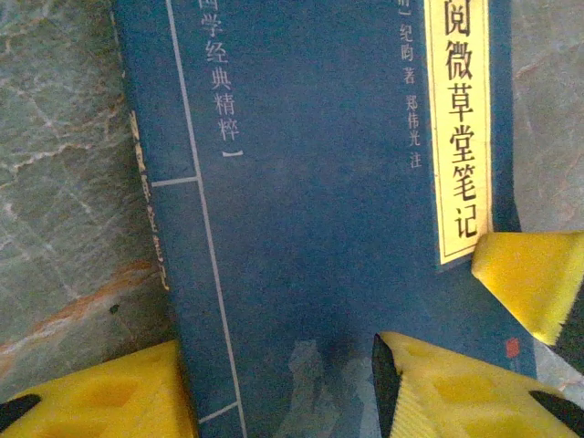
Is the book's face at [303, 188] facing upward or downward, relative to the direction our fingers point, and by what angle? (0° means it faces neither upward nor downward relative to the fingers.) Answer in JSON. {"direction": "up", "degrees": 21}
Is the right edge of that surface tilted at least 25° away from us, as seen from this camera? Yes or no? Yes
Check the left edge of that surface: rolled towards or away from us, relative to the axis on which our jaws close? Towards
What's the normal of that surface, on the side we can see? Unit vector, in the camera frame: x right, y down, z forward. x=0.53, y=0.06, z=-0.85
